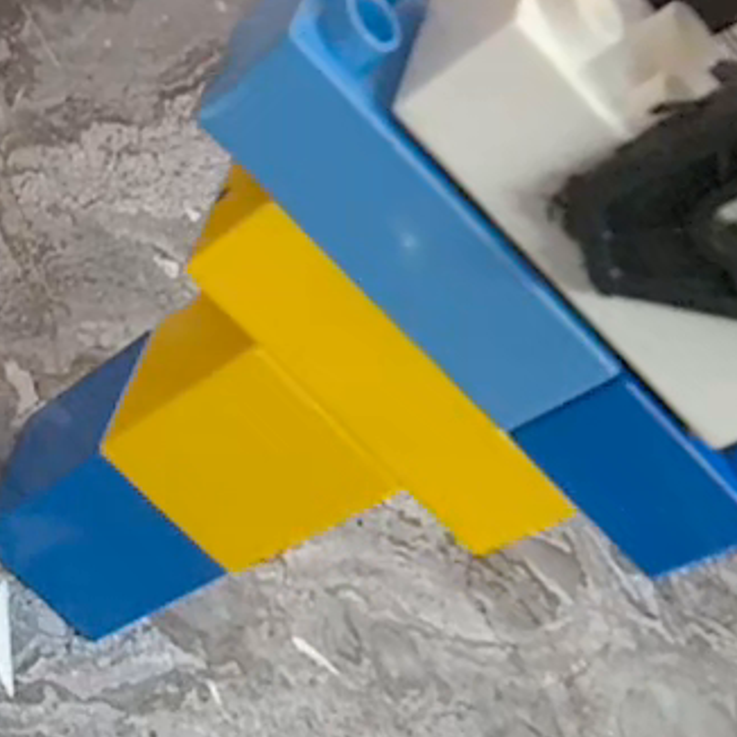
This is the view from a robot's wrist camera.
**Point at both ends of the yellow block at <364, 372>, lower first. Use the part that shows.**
<536, 546> and <201, 209>

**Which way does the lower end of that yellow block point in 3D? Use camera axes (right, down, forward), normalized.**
[0.69, 0.68, 0.26]

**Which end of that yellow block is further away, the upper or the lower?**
lower

